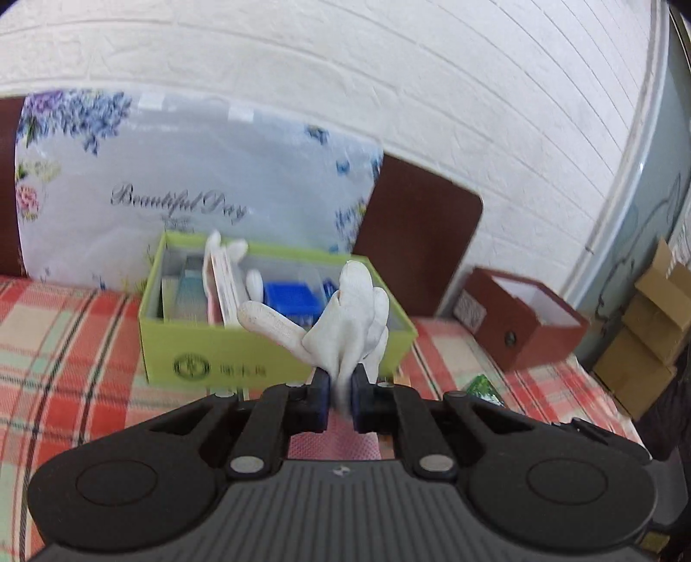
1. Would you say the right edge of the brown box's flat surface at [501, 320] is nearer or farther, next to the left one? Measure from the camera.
Nearer.
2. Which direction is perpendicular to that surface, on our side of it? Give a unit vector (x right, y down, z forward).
[-0.88, -0.08, -0.46]
